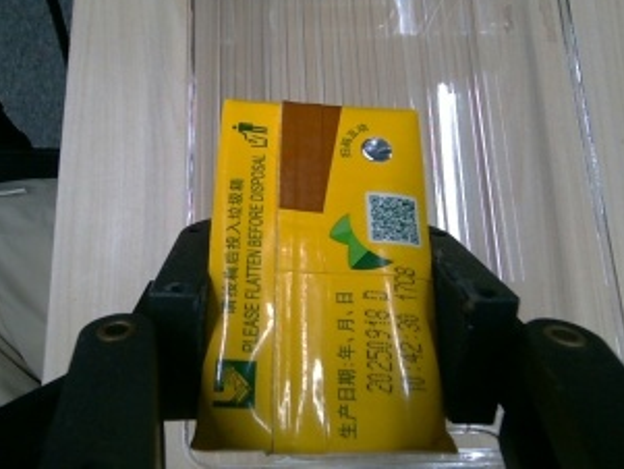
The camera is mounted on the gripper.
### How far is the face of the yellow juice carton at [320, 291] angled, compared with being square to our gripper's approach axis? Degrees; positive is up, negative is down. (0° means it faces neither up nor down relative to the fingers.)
35

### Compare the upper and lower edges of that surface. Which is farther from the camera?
The upper edge.

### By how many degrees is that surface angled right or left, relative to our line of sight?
Right by 5°.

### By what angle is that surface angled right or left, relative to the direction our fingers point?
Left by 2°.

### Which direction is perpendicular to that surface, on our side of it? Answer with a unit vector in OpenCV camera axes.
[0.07, -0.27, -0.96]

